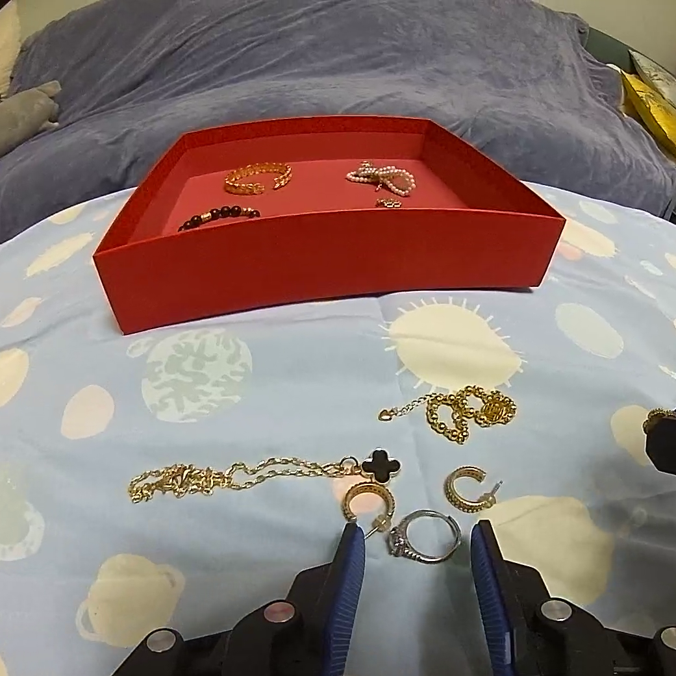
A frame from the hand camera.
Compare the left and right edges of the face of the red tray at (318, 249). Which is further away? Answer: Right.
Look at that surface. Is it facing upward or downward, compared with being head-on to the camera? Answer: Down.
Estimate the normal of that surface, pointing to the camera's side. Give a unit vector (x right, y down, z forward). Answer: (0.18, 0.66, -0.73)
